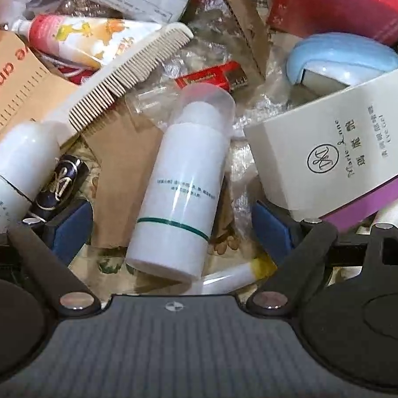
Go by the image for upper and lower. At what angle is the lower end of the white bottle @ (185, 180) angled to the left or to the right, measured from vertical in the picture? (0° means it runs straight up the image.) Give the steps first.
Ends: lower (159, 276); upper (210, 84)
Result: left by 15 degrees
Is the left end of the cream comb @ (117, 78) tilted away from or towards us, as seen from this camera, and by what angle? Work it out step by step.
Ends: left (51, 135); right (186, 25)
Axis, right to left (right, down, forward): x=-0.74, y=0.67, z=-0.07
Result: towards by 7 degrees
